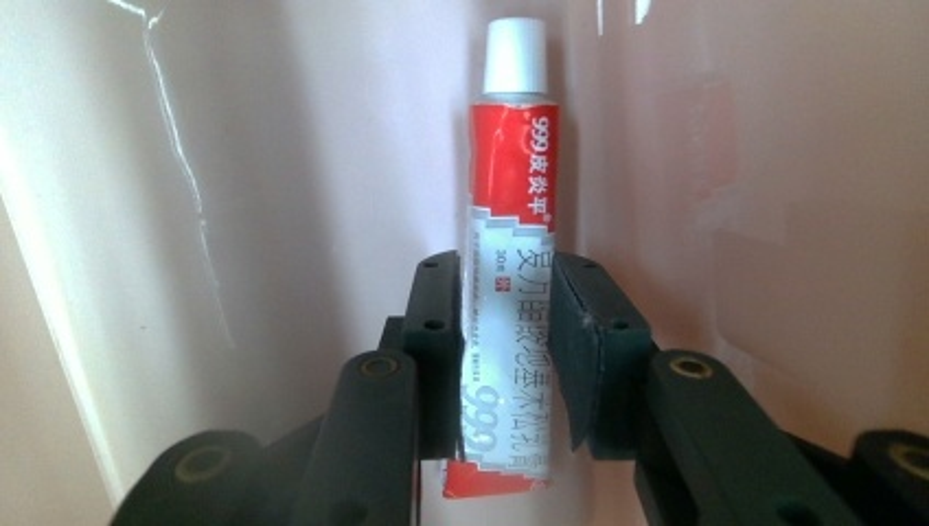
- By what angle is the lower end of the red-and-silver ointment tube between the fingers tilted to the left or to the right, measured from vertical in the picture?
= 1 deg left
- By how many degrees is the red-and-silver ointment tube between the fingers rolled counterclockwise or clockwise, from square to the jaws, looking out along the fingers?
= 0 deg
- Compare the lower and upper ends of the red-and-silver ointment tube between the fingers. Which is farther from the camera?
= Lower
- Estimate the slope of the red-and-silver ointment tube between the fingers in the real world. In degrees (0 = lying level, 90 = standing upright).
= 1 deg
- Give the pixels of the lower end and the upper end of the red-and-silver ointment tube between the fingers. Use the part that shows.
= (x=503, y=500) and (x=516, y=18)
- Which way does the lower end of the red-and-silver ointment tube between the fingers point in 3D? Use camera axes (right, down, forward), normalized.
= x=0.00, y=0.96, z=0.27
